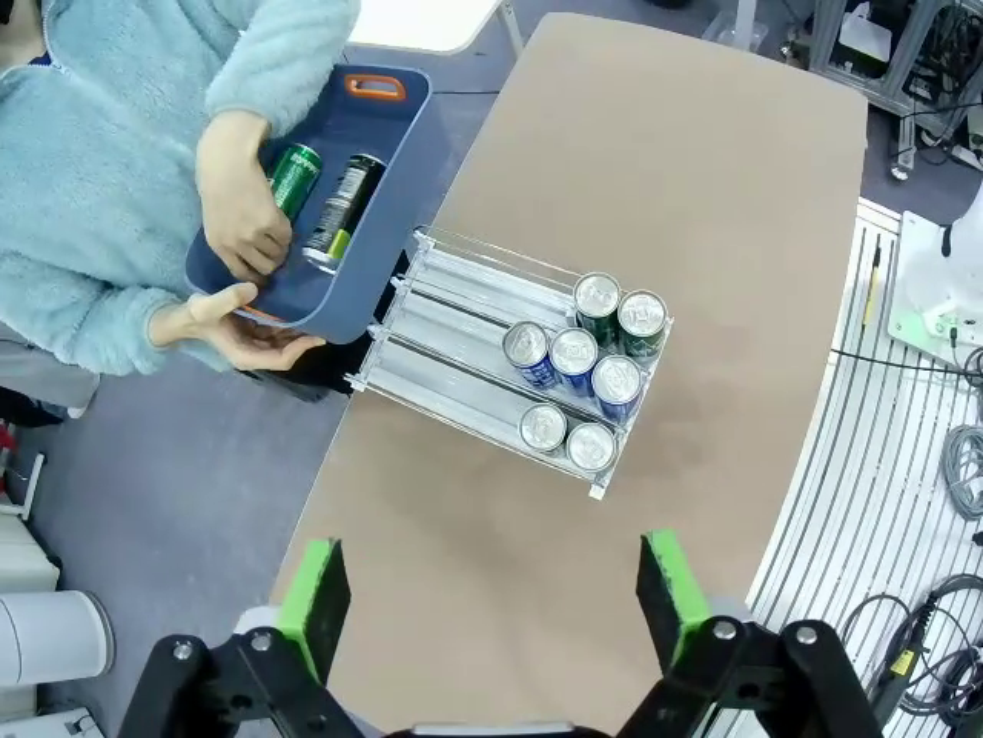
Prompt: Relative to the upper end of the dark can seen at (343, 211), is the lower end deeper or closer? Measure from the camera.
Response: closer

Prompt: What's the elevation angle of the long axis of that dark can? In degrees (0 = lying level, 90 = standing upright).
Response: 1°

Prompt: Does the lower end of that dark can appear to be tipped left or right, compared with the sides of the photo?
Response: left

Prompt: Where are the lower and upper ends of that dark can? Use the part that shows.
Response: (318, 268) and (370, 156)

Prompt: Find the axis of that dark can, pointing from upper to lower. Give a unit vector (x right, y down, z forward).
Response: (-0.35, 0.93, -0.11)

